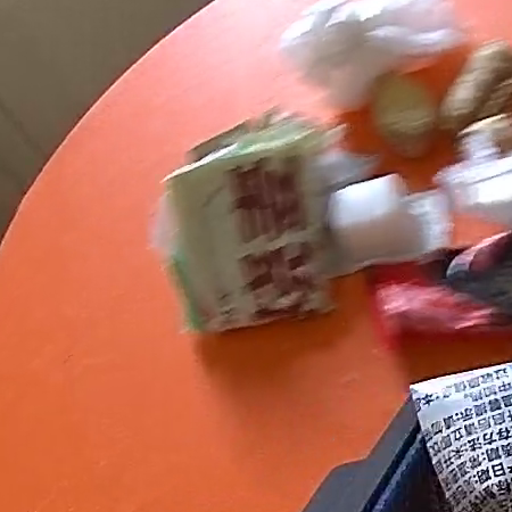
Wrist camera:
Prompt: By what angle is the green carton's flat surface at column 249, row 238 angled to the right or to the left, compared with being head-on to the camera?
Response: Left by 13°.

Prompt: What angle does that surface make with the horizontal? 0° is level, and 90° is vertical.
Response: 55°.

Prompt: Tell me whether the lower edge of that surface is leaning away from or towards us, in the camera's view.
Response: Away.

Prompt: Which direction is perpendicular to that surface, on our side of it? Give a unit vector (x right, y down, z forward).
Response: [-0.21, 0.37, -0.90]

